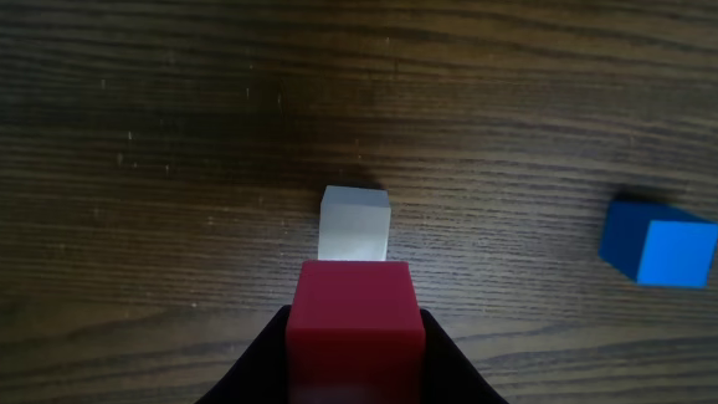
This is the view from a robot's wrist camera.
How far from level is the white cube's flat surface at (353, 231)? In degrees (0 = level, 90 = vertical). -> 8 deg.
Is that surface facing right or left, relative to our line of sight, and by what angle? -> 0 deg.
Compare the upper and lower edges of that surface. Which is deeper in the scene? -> The lower edge.
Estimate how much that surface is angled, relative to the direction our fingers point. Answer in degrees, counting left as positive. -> 0
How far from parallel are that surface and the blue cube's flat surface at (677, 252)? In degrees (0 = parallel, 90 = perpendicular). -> 8 deg.
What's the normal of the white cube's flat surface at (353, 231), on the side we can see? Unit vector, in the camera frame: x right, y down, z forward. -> (0.01, 0.13, -0.99)
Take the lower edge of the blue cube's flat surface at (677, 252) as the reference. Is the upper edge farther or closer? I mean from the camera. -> Closer.
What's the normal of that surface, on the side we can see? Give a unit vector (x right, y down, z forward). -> (-0.07, 0.23, -0.97)
